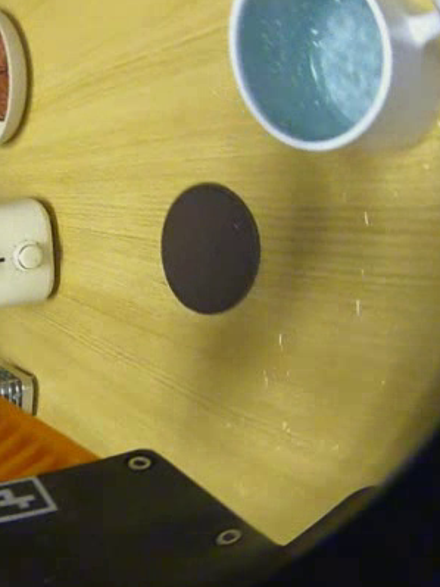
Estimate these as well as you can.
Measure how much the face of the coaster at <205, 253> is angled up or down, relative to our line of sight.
7 degrees down.
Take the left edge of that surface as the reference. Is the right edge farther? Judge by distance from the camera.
Nope.
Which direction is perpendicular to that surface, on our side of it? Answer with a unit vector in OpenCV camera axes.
[-0.58, 0.15, -0.80]
